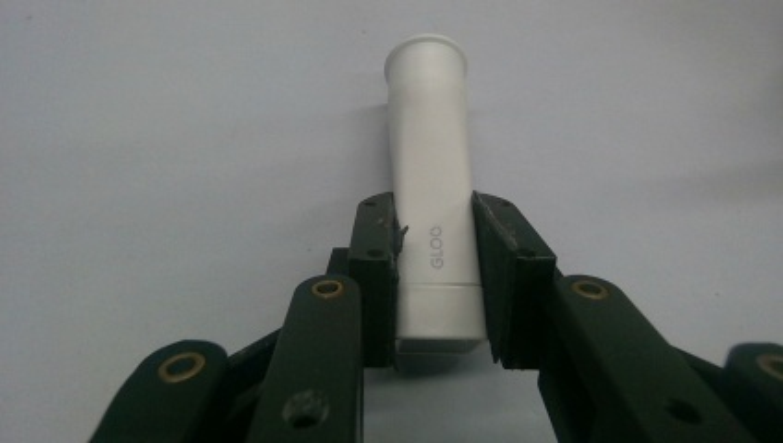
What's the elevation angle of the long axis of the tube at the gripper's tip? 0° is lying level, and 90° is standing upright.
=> 8°
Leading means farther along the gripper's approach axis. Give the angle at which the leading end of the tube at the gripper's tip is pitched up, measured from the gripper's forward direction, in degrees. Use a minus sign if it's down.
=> 50
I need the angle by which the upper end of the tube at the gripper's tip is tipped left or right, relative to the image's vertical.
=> 2° left
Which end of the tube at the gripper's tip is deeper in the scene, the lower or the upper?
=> Upper
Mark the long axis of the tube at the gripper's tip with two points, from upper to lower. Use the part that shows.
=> (x=427, y=35) and (x=438, y=342)
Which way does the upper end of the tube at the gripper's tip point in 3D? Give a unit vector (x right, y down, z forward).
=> x=0.01, y=-0.93, z=0.38
